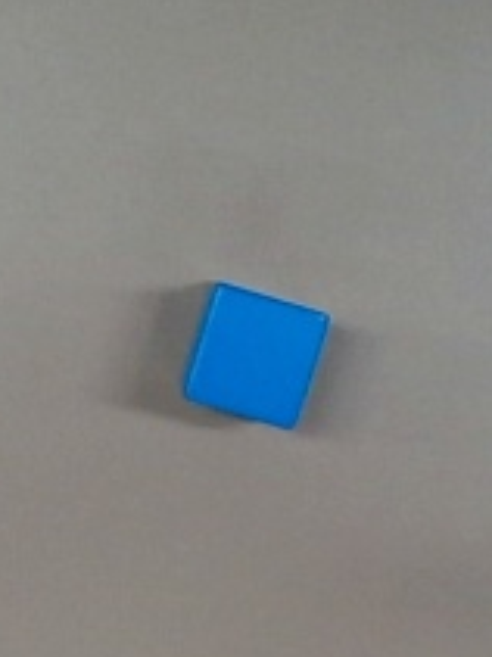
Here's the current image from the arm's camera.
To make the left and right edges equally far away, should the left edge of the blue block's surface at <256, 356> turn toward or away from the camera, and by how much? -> turn it away from the camera by 7 degrees
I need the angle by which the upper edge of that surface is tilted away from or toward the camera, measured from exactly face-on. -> toward by 5 degrees
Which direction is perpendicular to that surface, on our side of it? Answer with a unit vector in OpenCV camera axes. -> x=0.11, y=0.06, z=-0.99
